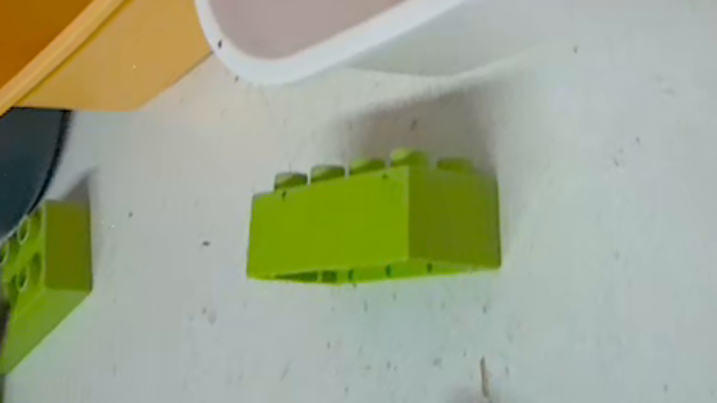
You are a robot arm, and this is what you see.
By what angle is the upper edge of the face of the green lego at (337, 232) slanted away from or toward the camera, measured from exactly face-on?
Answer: away from the camera by 6 deg
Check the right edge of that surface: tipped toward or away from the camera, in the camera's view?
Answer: toward the camera
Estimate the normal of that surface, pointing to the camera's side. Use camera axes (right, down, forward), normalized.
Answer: x=-0.76, y=-0.08, z=-0.65
